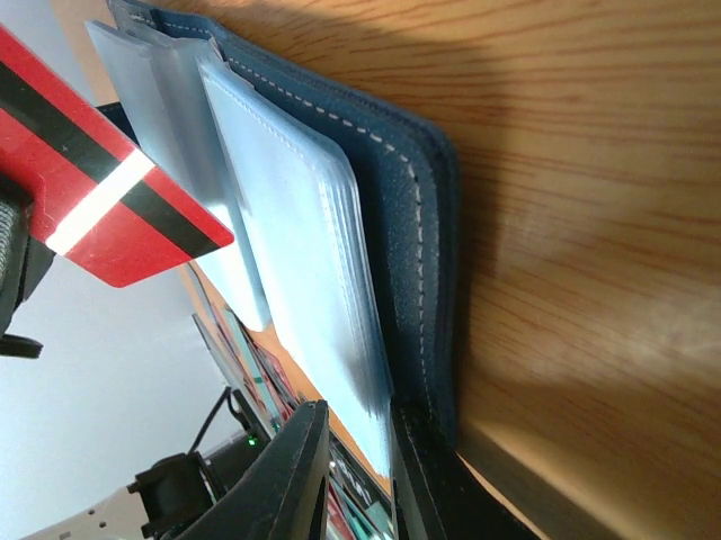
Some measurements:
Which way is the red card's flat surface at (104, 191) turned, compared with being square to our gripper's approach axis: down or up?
Down.

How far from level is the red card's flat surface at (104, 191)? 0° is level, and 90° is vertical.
52°.

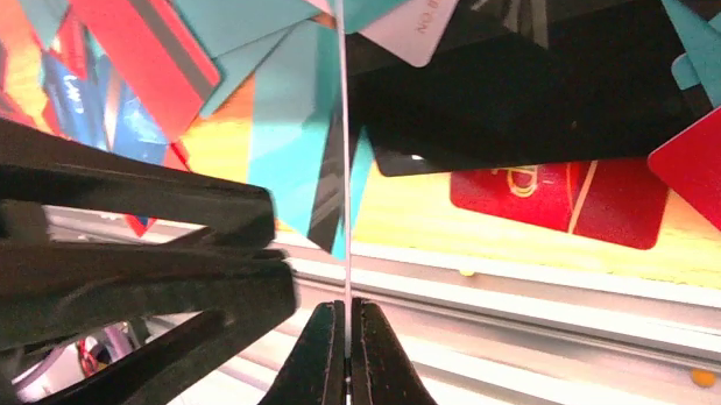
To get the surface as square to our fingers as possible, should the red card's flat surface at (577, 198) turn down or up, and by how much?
Turn it up by 3°.

